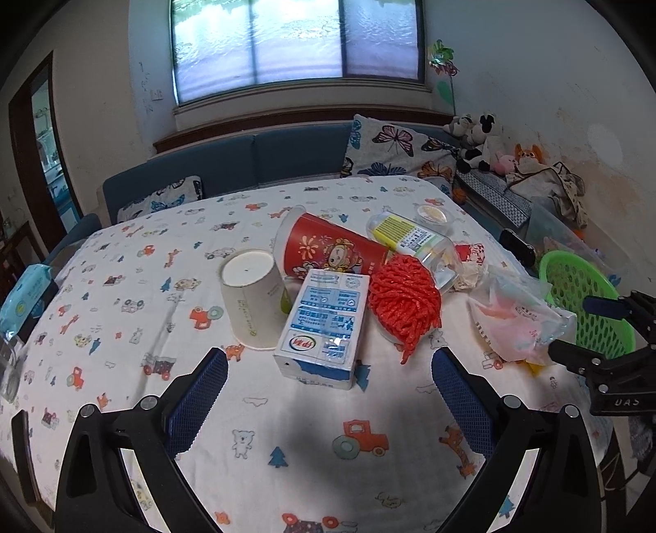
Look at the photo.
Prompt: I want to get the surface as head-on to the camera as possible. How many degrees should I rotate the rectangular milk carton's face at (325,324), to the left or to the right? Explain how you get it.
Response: Normal (right, down, forward): (-0.04, -0.75, -0.66)
Result: Turn it 3 deg right

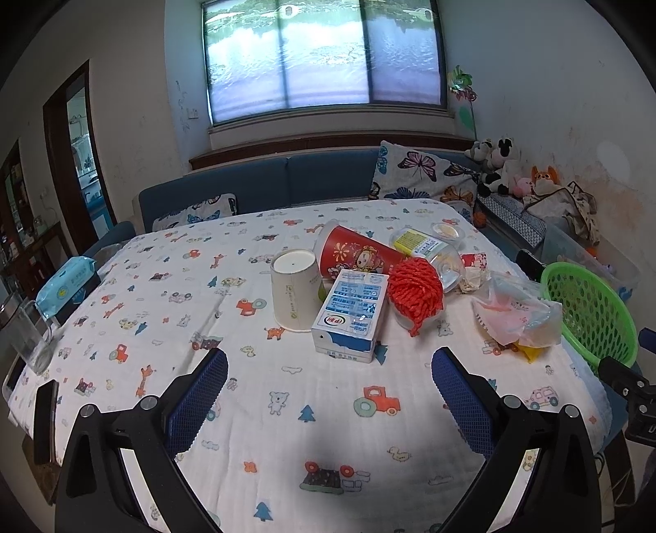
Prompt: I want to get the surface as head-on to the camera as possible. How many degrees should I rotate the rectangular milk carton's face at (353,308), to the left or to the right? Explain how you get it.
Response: Normal (right, down, forward): (-0.08, -0.81, -0.58)
Result: Turn it 1 deg right

